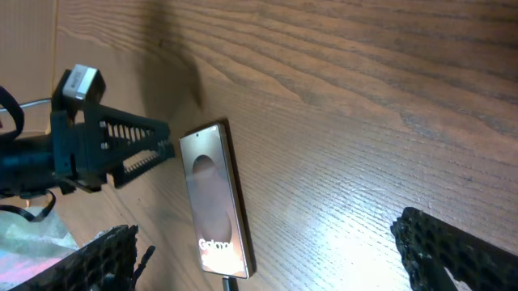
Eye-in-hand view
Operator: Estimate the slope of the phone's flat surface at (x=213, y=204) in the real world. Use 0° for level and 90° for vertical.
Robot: 1 degree
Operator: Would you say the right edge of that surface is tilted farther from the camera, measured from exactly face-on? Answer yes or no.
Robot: no
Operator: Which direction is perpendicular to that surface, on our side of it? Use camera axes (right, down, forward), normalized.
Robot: x=-0.62, y=0.06, z=-0.78
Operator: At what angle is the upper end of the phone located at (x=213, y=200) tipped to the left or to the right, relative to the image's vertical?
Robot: 9 degrees to the left
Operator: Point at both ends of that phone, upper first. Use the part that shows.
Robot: (x=201, y=125) and (x=227, y=283)
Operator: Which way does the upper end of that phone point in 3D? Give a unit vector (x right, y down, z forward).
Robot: x=-0.17, y=-0.98, z=0.06
